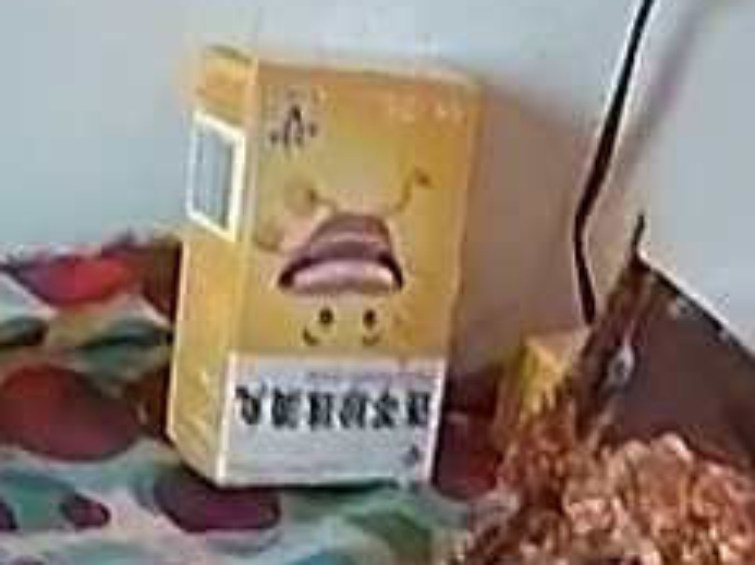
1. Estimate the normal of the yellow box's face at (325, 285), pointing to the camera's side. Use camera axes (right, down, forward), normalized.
[0.44, 0.26, -0.86]
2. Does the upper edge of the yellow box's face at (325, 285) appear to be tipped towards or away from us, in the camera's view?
Towards.
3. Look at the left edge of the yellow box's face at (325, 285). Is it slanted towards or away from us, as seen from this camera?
Towards.
